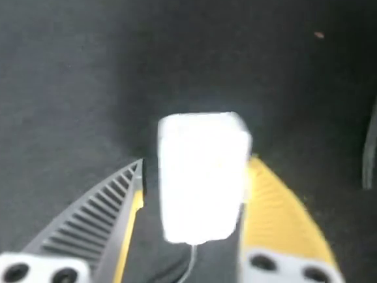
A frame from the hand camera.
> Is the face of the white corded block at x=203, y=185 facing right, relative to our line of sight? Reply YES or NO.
YES
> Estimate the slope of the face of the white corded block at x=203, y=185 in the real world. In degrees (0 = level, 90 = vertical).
4°
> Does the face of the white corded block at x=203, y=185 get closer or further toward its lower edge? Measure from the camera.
Further
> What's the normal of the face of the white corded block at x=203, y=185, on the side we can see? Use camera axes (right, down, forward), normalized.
(0.10, 0.44, -0.89)
